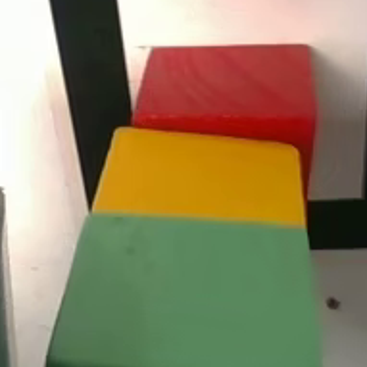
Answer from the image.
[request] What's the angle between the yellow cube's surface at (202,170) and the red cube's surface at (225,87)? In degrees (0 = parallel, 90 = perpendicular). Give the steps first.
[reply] Normal (right, down, forward): (0.05, -0.87, -0.48)
Other normal: (0.01, -0.83, -0.56)
Result: 5°
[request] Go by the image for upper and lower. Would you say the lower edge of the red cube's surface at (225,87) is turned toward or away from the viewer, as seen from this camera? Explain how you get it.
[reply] Normal (right, down, forward): (0.01, -0.83, -0.56)
Result: toward
